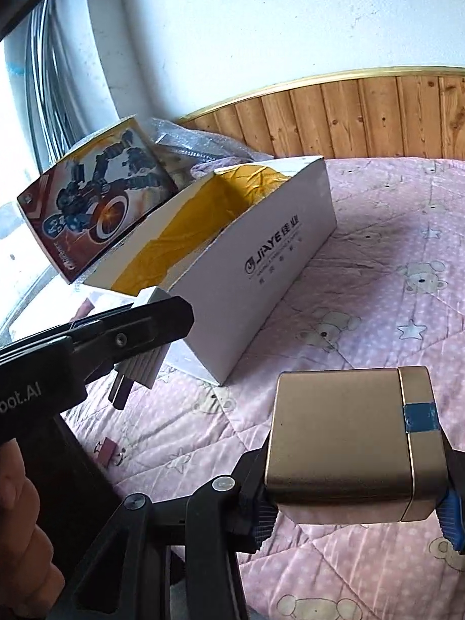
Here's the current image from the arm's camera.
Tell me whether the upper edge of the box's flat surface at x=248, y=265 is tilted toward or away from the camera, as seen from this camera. Toward the camera.
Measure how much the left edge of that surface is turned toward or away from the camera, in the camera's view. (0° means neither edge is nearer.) Toward the camera by 49°.
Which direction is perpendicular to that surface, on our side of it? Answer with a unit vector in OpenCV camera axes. [0.72, 0.17, -0.68]
